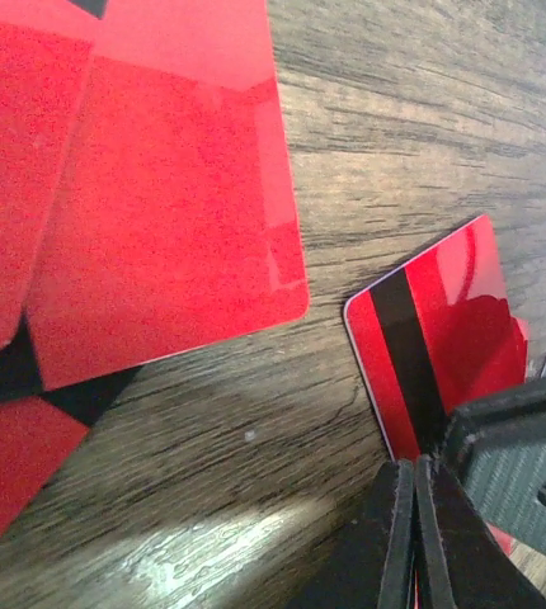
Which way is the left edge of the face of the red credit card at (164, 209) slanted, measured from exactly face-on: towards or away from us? towards
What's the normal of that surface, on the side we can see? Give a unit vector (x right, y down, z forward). x=0.62, y=0.01, z=-0.79
